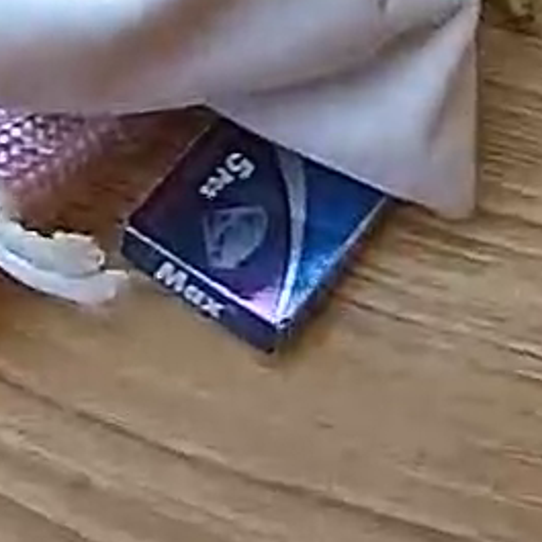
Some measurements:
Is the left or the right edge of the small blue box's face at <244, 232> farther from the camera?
left

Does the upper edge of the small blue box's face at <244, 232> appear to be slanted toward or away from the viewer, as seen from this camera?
away

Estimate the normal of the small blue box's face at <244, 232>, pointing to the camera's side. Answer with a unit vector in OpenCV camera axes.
[-0.14, -0.19, -0.97]

